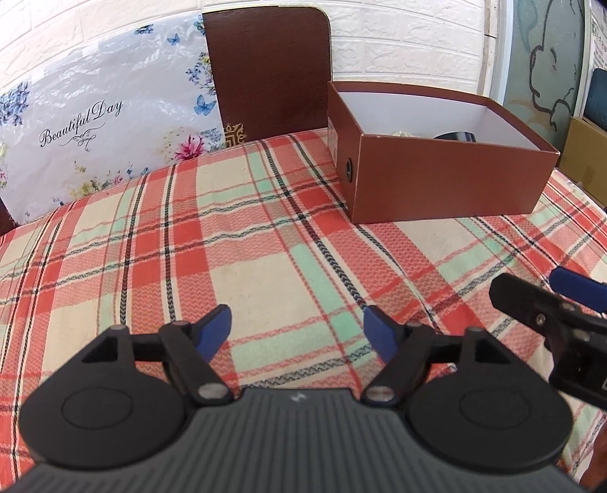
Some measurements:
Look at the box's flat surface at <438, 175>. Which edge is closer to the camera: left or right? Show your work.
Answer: Normal (right, down, forward): (0.08, 0.77, -0.63)
Result: left
